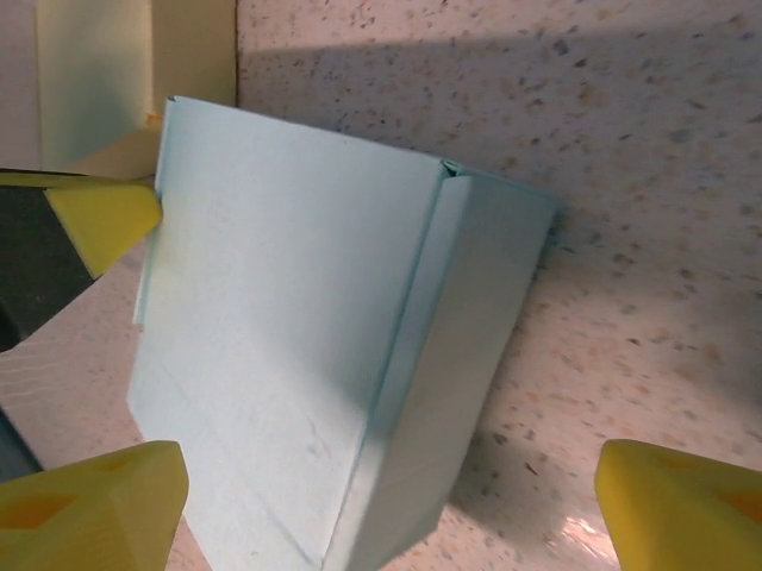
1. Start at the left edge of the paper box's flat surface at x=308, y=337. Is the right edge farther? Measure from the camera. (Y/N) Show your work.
Normal (right, down, forward): (-0.68, -0.03, -0.73)
Result: N
